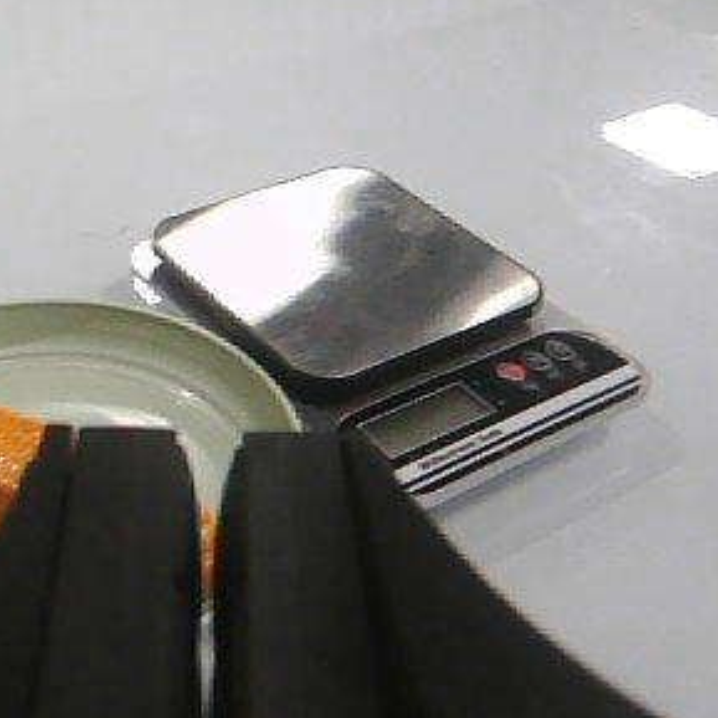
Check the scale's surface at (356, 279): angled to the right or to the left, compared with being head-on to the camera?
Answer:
Right
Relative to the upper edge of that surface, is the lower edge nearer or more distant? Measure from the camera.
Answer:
Nearer
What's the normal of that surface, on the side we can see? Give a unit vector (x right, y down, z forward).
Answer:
x=0.11, y=-0.79, z=-0.61
